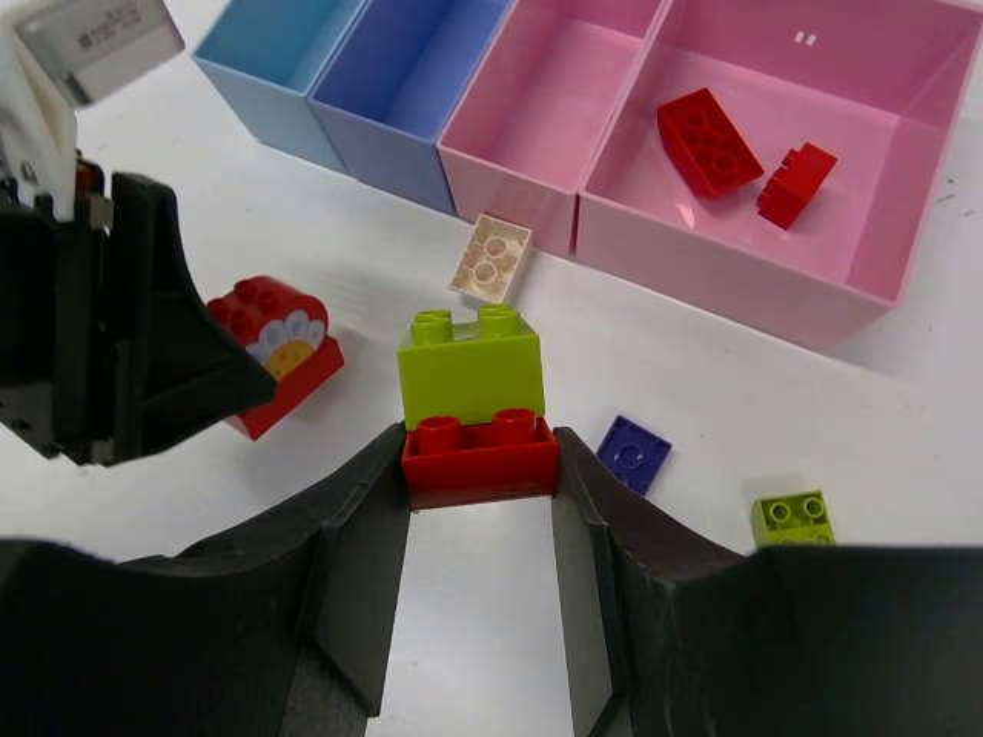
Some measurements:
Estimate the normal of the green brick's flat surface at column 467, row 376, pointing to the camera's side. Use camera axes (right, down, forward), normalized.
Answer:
(0.05, 0.13, -0.99)
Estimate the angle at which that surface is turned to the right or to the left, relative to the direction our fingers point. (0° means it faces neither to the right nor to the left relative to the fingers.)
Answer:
right by 6°
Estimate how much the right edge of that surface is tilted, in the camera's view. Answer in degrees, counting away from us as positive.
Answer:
1
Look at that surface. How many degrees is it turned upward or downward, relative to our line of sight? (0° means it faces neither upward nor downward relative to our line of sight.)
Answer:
down by 9°
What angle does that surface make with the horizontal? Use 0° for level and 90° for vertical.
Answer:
24°
